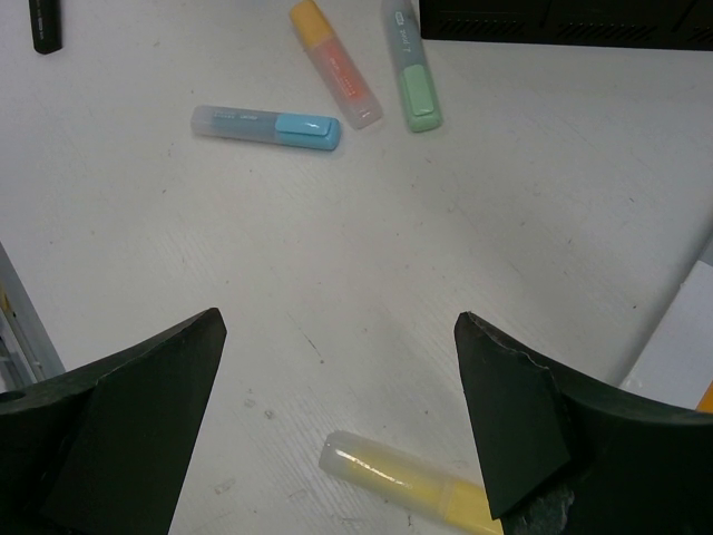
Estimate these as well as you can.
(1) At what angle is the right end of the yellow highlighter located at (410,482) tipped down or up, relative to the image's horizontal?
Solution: down by 24 degrees
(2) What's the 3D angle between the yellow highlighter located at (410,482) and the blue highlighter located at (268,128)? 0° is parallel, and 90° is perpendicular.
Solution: 7 degrees
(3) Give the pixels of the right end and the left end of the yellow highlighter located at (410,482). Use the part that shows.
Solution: (505,523) and (324,444)
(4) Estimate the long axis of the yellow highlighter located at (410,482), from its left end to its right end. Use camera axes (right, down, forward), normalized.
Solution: x=0.90, y=0.24, z=-0.38
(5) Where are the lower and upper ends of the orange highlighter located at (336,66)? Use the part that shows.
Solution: (369,124) and (299,2)
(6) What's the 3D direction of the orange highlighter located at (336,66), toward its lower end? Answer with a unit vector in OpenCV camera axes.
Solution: x=0.45, y=0.87, z=-0.22
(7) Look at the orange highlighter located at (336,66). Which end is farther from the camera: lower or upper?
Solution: upper
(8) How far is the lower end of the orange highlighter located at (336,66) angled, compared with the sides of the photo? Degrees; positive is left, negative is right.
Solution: -30
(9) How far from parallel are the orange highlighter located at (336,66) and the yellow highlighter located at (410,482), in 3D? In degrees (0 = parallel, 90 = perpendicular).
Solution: 46 degrees
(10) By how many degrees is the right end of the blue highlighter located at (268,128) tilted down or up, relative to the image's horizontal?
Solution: down by 6 degrees
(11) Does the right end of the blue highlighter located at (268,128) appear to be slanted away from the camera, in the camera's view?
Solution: no
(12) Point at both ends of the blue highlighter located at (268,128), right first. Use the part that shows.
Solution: (340,136) and (192,120)
